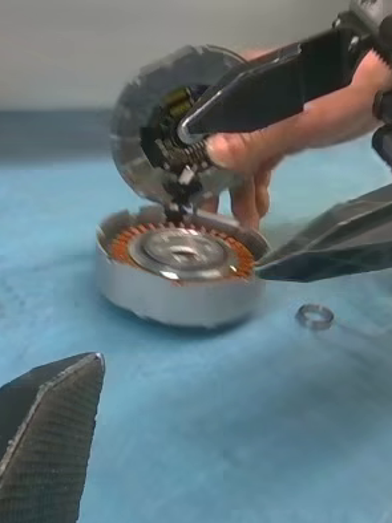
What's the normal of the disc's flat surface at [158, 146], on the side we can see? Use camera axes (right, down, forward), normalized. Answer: x=-0.12, y=0.57, z=-0.81
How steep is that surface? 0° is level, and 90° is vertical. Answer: 81 degrees
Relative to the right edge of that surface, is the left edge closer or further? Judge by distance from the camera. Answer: further
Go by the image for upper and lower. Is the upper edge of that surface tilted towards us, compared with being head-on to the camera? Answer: yep
